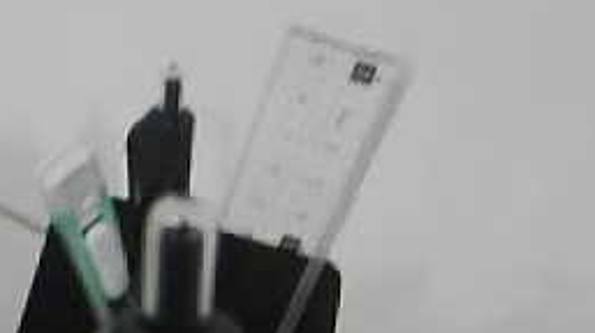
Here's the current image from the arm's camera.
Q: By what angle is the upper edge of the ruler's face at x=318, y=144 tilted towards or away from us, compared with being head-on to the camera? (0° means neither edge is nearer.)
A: towards us by 29 degrees
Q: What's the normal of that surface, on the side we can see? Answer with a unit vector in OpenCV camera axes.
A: (-0.03, 0.51, -0.86)
